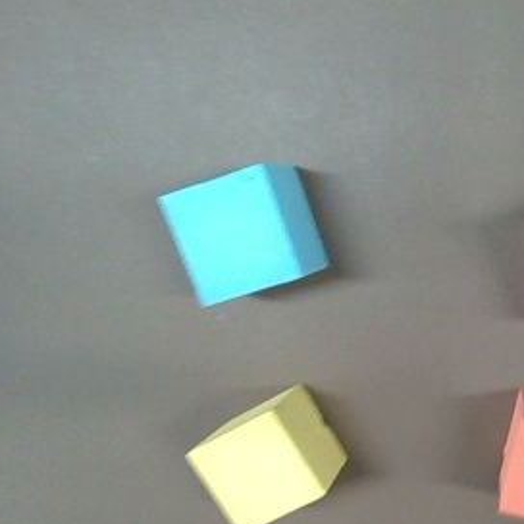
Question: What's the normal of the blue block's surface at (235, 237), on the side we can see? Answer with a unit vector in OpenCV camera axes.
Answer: (-0.28, 0.11, -0.95)

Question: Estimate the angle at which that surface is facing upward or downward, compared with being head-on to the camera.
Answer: Down by 5°.

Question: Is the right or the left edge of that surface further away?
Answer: Left.

